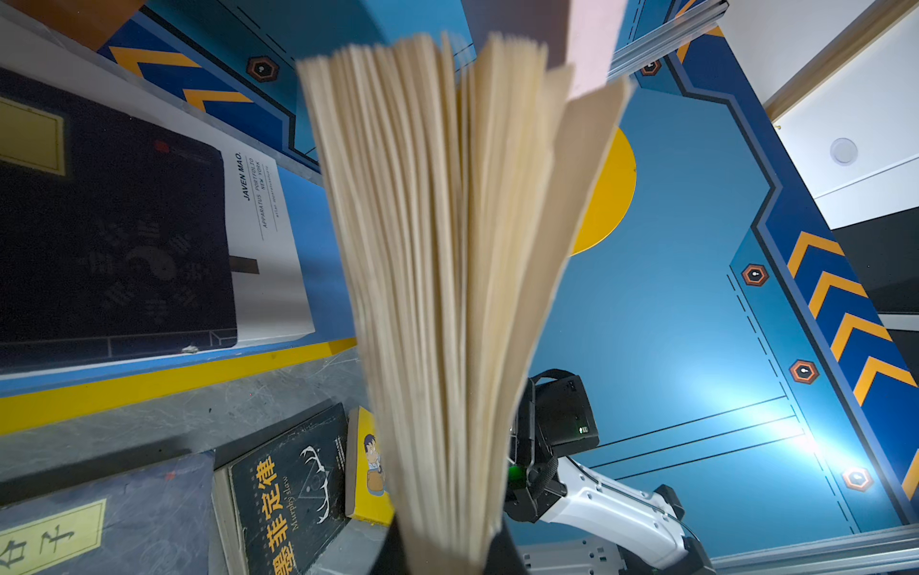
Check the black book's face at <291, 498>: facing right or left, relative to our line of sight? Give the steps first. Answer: Normal (right, down, forward): (0.93, -0.30, -0.19)
Result: right
